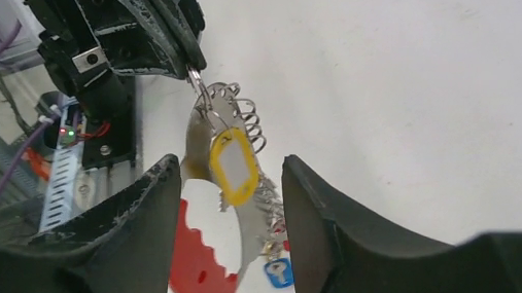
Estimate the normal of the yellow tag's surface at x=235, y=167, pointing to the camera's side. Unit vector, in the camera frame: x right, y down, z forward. [0.61, 0.38, -0.69]
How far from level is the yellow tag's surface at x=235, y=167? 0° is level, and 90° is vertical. 80°
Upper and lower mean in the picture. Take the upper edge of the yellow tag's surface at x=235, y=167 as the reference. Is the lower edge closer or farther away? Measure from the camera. farther away
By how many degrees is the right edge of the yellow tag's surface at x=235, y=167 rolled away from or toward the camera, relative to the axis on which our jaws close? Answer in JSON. {"direction": "away", "degrees": 34}
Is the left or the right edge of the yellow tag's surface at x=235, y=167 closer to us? the left edge
